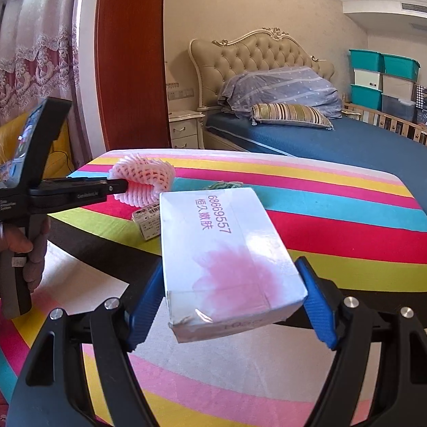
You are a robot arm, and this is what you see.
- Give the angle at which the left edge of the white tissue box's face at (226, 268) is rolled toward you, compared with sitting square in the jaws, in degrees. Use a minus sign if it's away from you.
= 7
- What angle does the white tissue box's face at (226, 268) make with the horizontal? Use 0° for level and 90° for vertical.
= 12°
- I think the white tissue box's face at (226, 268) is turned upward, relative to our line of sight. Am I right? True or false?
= true
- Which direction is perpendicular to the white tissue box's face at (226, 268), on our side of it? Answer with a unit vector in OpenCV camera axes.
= (0.06, -0.71, -0.70)
